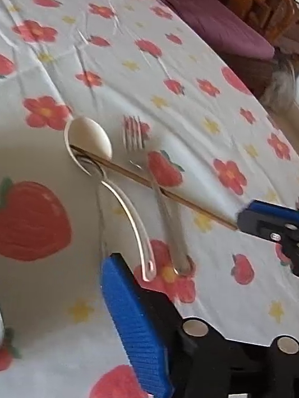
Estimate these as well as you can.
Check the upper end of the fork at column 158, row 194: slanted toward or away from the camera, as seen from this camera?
Away.
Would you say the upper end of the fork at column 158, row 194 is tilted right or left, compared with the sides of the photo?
Left.
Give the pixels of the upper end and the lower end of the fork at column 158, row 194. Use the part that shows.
column 122, row 117 and column 188, row 273
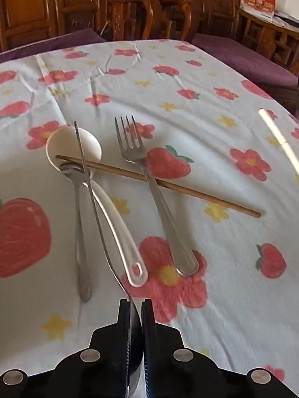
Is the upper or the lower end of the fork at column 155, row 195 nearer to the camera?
Lower.
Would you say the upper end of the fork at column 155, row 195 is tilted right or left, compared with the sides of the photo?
Left.
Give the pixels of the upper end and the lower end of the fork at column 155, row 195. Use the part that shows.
column 117, row 116 and column 191, row 275
